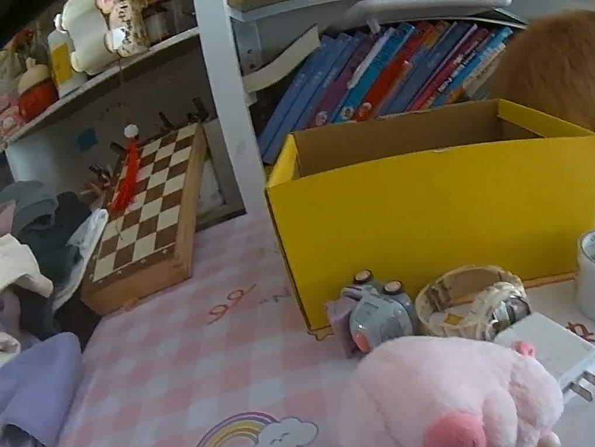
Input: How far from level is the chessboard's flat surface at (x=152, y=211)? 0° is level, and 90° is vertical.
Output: 25°
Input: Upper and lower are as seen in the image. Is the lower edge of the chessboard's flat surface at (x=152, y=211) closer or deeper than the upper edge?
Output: closer
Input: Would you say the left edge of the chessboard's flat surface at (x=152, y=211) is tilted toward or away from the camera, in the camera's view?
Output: away from the camera
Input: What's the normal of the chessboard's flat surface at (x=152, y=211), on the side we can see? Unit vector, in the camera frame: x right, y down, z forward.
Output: [-0.25, -0.66, -0.71]
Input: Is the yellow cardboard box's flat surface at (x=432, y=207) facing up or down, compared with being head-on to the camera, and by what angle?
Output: 21° down
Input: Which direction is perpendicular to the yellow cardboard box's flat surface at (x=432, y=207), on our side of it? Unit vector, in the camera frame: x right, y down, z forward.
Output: [-0.03, 0.37, -0.93]
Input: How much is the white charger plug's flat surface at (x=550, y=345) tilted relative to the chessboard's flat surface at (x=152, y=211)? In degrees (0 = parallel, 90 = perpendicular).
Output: 25°
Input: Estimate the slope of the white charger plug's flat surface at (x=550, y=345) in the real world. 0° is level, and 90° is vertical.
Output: 0°
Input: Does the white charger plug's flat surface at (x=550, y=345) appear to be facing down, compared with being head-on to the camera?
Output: nope
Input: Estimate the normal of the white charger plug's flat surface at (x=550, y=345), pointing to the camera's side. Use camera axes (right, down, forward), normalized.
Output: [-0.28, -0.90, -0.35]
